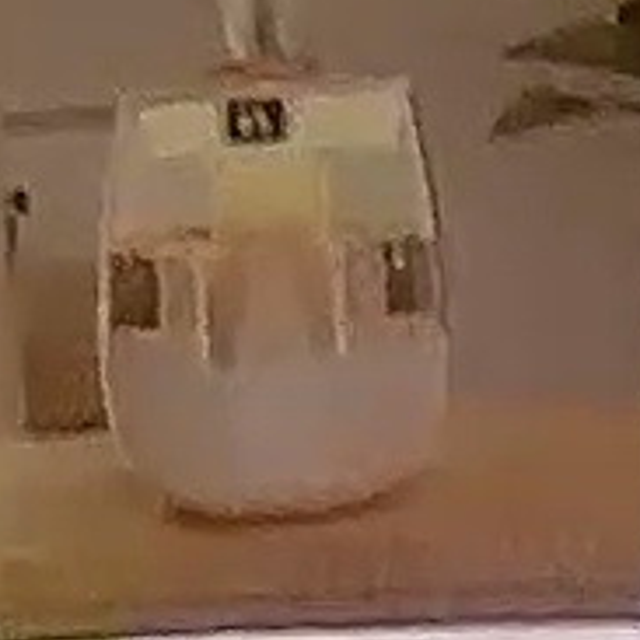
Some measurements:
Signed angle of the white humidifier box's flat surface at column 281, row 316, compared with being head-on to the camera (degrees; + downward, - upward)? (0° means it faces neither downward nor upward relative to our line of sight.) 18
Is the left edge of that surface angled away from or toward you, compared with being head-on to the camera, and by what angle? Away by 8°.
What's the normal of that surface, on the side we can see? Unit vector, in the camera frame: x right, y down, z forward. (-0.11, 0.31, -0.95)
